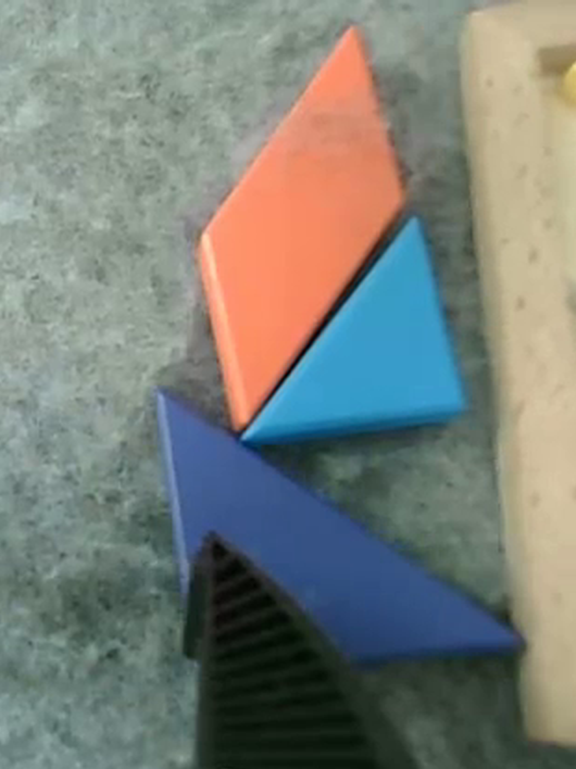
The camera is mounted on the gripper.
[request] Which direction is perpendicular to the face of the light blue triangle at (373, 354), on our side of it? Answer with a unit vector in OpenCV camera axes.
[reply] (0.09, -0.30, -0.95)
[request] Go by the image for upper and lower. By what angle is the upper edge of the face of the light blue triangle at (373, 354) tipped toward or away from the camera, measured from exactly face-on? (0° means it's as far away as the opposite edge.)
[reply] Away by 20 degrees.
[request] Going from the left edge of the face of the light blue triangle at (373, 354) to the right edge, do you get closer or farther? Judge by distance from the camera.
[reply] Farther.
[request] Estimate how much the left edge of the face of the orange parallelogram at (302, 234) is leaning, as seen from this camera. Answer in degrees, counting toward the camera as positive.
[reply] 4
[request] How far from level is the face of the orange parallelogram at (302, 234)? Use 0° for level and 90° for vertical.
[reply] 2 degrees.
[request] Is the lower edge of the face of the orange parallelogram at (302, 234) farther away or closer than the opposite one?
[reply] Closer.
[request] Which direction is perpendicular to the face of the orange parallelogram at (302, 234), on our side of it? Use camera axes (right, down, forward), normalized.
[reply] (0.06, -0.30, -0.95)
